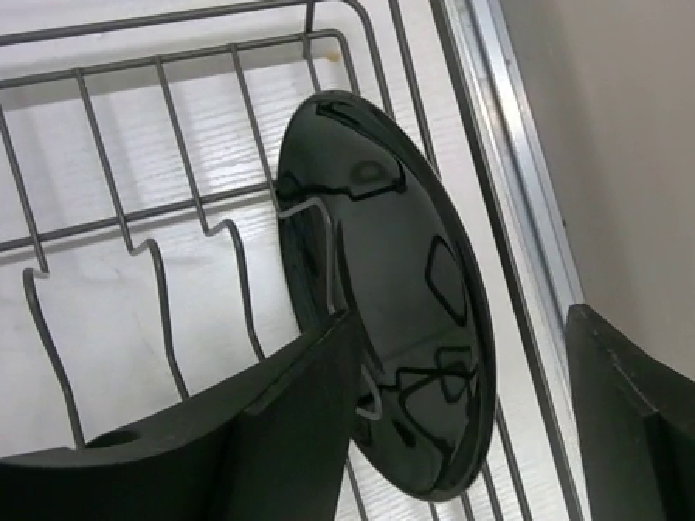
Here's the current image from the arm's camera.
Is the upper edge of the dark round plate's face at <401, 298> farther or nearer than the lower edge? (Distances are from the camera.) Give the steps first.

Normal (right, down, forward): (-0.85, 0.22, -0.47)
Result: Nearer.

